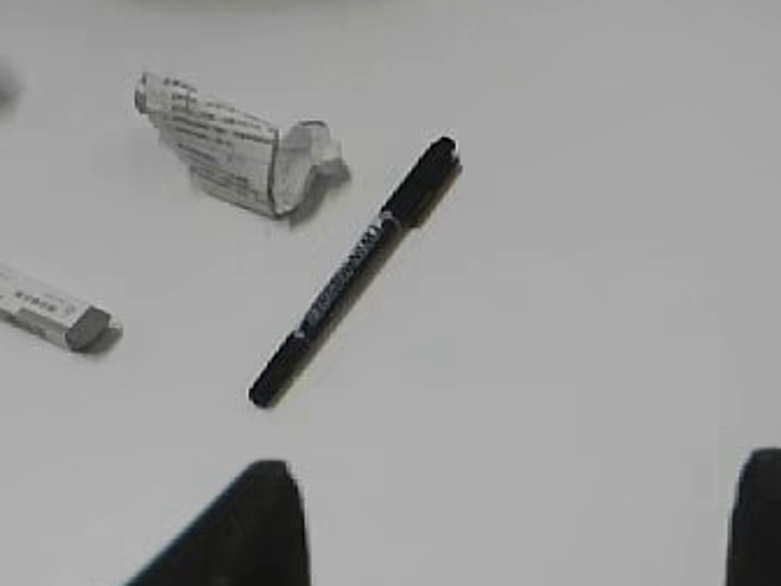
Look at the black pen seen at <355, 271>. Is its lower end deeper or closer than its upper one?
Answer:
Closer.
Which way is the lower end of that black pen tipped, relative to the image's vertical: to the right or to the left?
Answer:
Left.
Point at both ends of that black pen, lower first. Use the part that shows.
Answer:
<252, 402> and <454, 142>
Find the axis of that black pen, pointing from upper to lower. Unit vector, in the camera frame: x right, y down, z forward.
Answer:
(-0.51, 0.70, -0.49)
